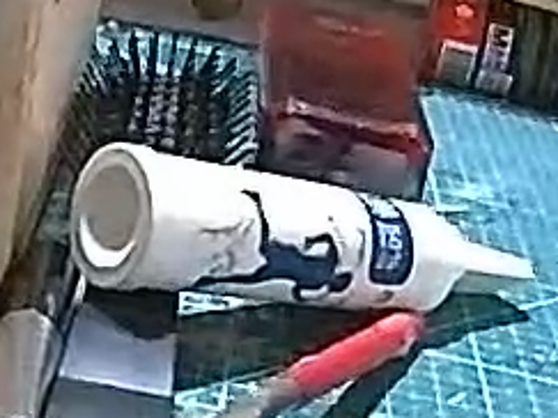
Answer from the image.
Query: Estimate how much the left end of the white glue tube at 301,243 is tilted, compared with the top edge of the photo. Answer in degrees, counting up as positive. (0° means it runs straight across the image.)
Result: 8
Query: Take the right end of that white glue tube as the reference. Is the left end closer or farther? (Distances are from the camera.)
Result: Closer
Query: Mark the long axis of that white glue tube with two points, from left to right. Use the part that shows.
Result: 69,214 and 530,280
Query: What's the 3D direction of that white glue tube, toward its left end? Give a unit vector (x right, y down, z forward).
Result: (-0.81, -0.12, -0.58)
